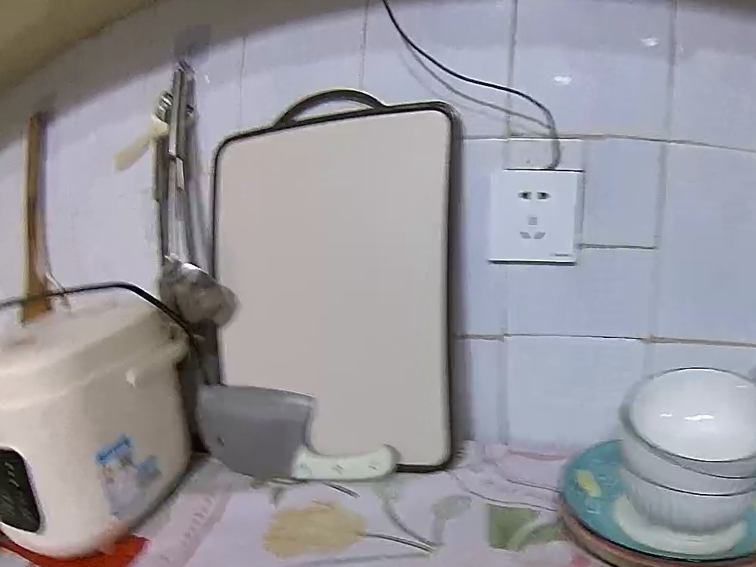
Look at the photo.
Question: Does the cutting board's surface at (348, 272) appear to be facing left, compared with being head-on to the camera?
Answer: yes

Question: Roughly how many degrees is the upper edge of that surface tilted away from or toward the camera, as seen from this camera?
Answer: toward by 2°

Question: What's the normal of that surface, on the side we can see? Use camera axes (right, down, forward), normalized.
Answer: [-0.34, 0.05, -0.94]

